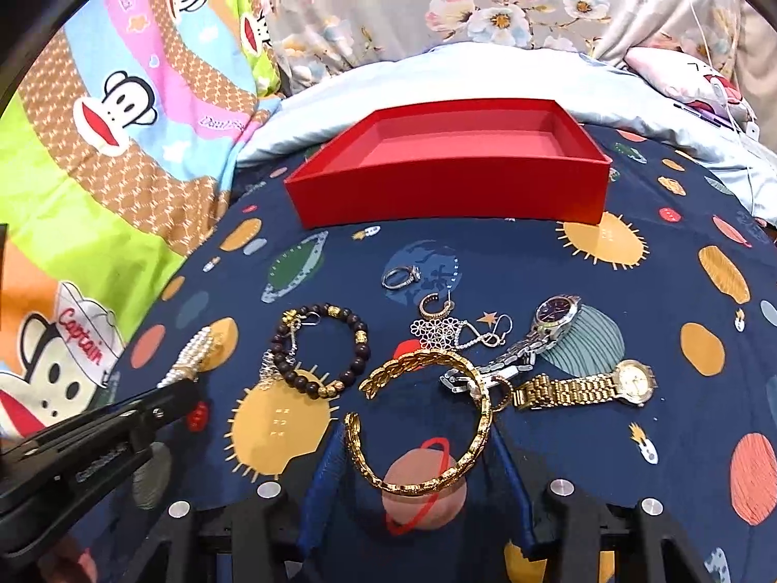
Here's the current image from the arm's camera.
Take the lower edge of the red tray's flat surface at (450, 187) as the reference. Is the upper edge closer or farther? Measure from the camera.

Closer.

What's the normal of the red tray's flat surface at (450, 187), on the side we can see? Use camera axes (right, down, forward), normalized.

[-0.24, 0.72, -0.65]

